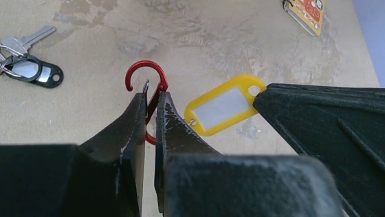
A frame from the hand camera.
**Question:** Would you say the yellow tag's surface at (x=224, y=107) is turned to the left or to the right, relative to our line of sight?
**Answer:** Left

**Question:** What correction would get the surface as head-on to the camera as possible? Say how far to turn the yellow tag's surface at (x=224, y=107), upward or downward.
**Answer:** Turn it 18 deg up

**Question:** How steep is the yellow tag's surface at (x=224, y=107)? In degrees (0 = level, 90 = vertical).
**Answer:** 53 deg

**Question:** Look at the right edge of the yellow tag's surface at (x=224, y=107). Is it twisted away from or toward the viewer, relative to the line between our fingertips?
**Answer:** Toward

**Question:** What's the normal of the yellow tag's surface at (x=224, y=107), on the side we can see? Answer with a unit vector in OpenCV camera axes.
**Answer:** [-0.26, 0.31, -0.91]

